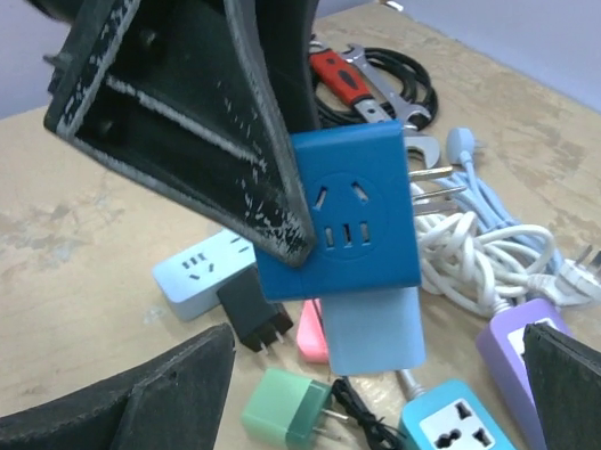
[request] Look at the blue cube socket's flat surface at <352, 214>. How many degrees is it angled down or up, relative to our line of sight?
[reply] 11 degrees down
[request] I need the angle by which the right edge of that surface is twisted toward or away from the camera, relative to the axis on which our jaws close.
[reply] 0 degrees
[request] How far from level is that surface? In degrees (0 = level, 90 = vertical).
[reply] 57 degrees
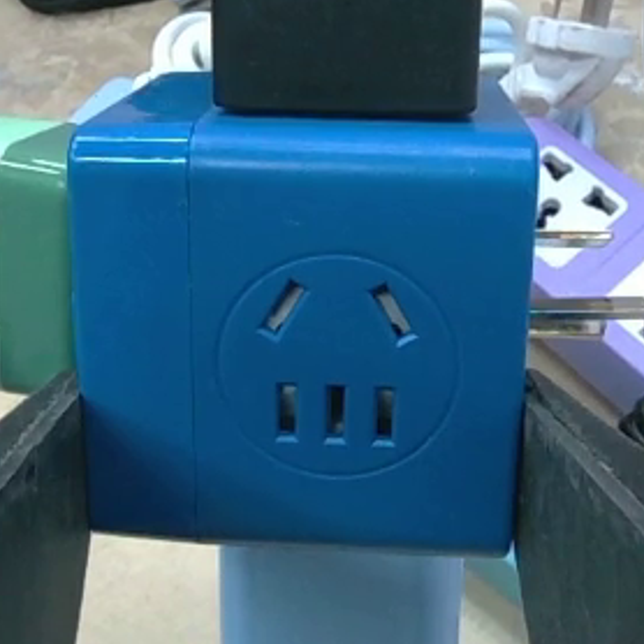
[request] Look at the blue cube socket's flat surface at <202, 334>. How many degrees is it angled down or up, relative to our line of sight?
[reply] 17 degrees down
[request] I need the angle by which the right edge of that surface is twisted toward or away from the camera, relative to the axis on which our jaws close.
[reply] 5 degrees toward
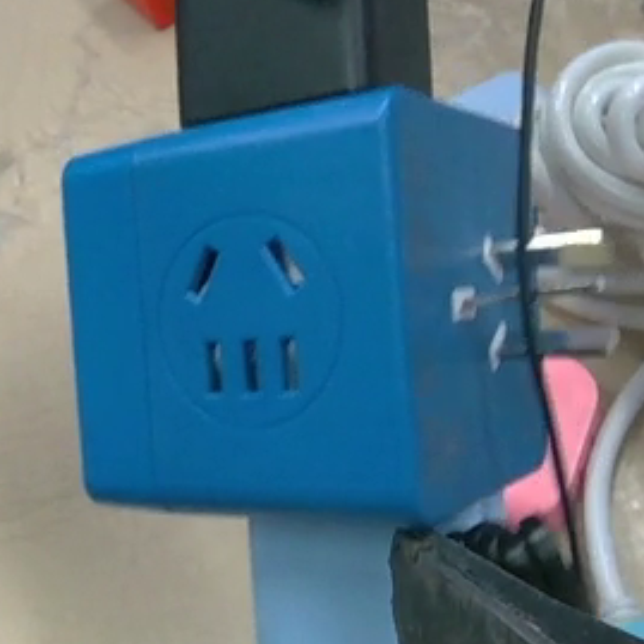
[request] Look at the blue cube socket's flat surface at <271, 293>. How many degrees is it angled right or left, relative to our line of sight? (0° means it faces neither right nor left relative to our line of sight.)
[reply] 29 degrees left
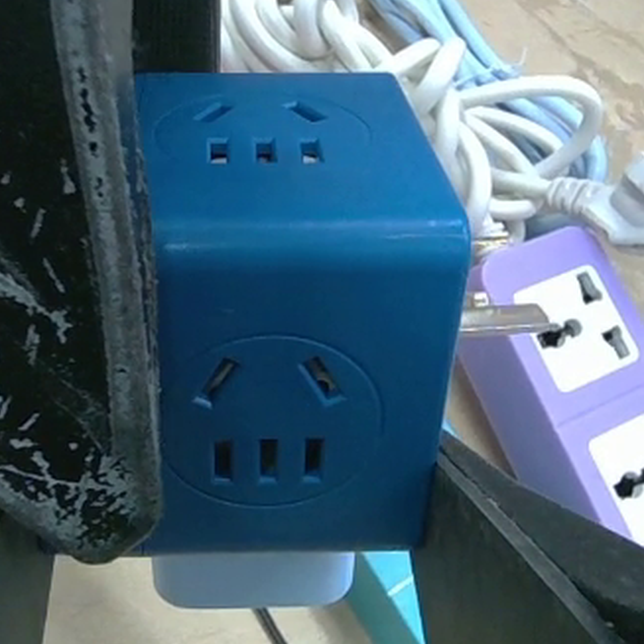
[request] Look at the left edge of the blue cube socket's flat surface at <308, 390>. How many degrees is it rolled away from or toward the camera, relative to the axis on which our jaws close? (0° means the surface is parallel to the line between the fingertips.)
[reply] 3 degrees toward
